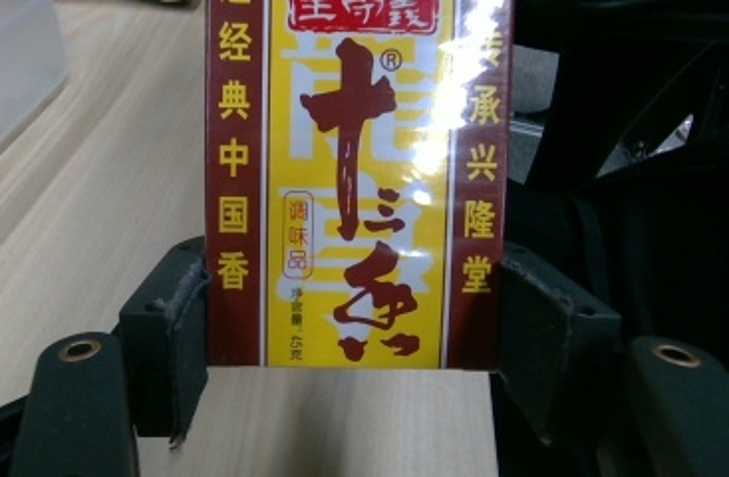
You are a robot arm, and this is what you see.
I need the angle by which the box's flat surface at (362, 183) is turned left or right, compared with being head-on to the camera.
right by 7°
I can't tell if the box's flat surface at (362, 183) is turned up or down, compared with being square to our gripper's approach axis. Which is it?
up
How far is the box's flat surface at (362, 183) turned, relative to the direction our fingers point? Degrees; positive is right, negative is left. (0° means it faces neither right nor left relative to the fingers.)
0
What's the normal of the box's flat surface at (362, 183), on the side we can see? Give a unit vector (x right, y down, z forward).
[0.13, 0.07, -0.99]
